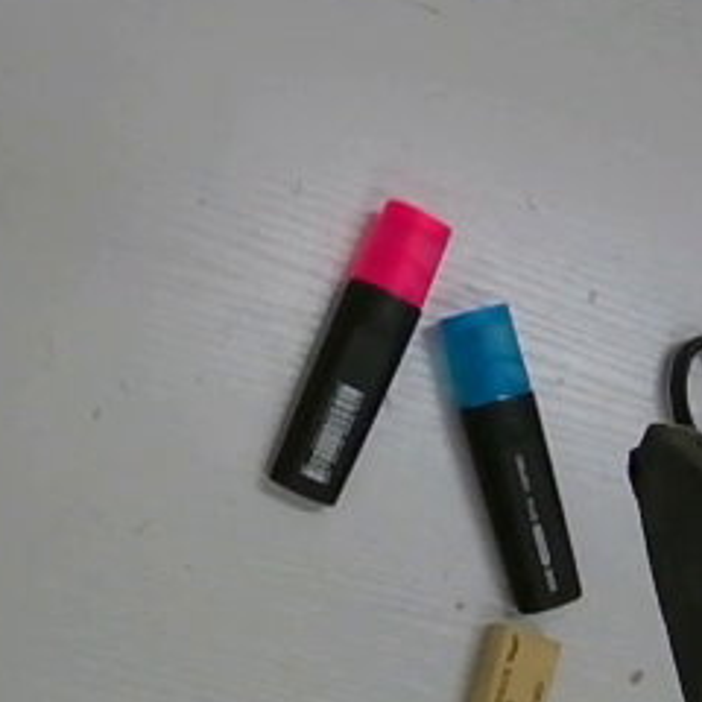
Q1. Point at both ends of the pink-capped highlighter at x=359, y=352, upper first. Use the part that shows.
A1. x=423, y=210 and x=296, y=493

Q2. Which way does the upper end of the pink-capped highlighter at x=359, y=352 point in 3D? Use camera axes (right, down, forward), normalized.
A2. [0.40, -0.89, 0.21]

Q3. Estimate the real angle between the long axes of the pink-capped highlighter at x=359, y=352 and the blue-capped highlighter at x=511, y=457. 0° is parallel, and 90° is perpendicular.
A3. 40 degrees.

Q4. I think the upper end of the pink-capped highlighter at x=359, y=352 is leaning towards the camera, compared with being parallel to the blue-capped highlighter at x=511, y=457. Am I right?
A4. No.

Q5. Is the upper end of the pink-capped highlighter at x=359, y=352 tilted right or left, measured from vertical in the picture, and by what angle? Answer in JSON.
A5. {"direction": "right", "degrees": 24}

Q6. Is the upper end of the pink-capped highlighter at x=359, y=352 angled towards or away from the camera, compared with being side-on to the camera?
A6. Away.

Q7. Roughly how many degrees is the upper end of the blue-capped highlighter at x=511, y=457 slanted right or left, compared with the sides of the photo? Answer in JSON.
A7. {"direction": "left", "degrees": 15}

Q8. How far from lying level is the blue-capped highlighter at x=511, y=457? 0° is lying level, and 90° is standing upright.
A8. 2 degrees.

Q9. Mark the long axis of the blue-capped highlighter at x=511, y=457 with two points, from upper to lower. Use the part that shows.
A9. x=472, y=311 and x=552, y=609

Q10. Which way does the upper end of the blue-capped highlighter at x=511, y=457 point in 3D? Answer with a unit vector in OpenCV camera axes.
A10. [-0.25, -0.97, 0.05]

